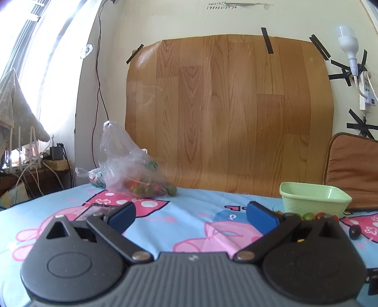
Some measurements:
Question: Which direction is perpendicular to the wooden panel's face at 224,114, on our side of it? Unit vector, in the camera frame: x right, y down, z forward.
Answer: (-0.34, 0.11, -0.94)

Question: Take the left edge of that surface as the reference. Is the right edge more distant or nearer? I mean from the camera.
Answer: Nearer

